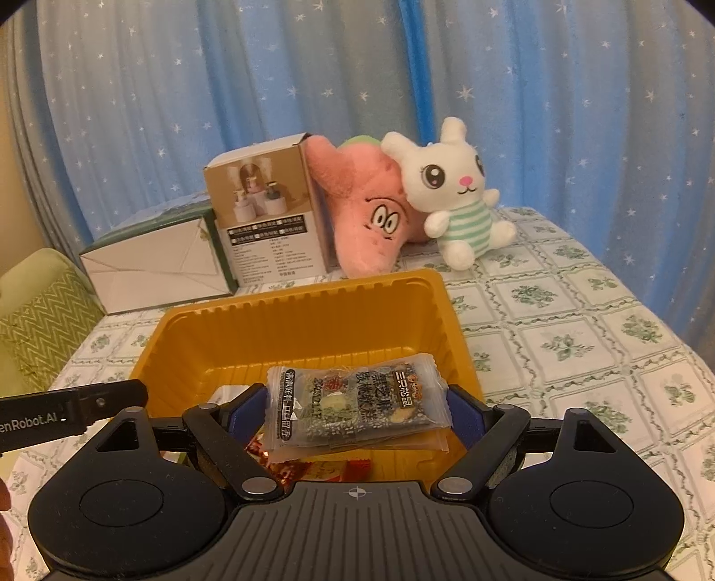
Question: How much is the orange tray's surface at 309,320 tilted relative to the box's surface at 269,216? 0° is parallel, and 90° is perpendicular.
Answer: 9°

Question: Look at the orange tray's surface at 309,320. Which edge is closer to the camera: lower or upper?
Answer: The upper edge

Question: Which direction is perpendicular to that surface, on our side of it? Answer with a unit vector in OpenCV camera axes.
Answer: x=-0.03, y=0.38, z=-0.92

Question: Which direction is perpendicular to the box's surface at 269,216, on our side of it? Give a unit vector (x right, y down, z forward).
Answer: x=-0.01, y=0.51, z=-0.86

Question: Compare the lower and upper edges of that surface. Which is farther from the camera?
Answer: The lower edge

